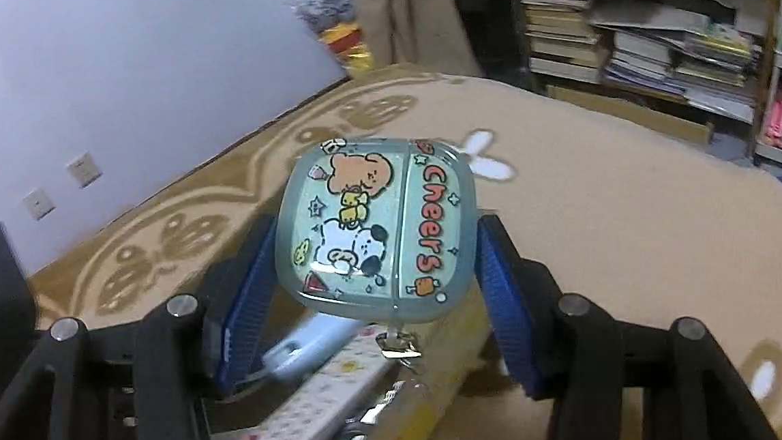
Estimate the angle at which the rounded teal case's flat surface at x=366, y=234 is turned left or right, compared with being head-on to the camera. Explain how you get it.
Normal (right, down, forward): x=-0.12, y=-0.24, z=-0.96
Result: left by 10 deg
